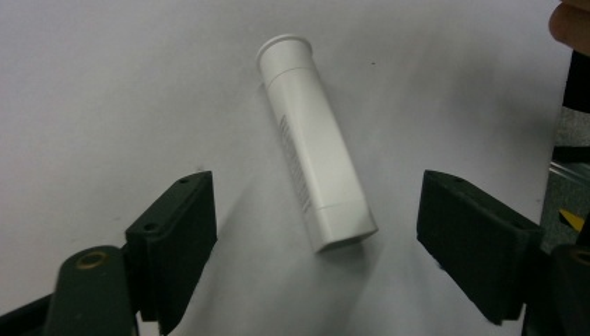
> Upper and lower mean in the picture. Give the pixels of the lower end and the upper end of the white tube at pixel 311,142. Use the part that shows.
346,244 and 276,37
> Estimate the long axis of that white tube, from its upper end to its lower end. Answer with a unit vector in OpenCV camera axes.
[0.27, 0.88, -0.39]
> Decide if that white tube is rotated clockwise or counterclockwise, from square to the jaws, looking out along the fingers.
Counterclockwise
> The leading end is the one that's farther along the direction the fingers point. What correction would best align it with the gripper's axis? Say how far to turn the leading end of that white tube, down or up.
Turn it 49 degrees down
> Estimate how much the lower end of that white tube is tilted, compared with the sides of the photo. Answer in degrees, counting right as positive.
19
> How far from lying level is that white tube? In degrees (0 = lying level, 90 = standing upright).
2 degrees
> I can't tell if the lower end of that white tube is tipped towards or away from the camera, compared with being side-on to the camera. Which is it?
Towards the camera
